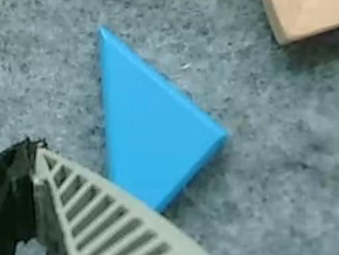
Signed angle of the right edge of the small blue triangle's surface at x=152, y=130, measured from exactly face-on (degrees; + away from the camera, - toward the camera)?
-2
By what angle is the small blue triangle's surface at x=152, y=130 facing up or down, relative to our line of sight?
0°
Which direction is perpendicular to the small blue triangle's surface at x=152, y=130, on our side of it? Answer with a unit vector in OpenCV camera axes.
(-0.01, -0.01, -1.00)
